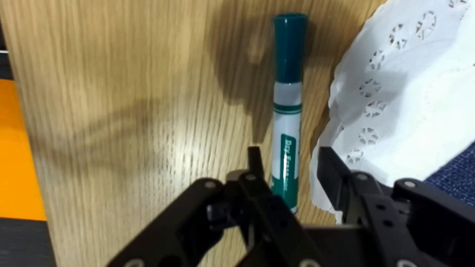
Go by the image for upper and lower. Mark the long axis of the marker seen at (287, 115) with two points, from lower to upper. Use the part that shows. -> (283, 212) and (291, 13)
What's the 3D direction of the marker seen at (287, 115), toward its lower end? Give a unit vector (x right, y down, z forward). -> [0.03, 0.92, 0.39]
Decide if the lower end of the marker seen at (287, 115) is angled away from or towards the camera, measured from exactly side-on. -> Away.
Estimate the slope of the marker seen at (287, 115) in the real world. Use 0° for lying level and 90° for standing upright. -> 4 deg.
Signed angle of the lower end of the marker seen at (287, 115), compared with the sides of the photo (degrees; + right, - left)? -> -2
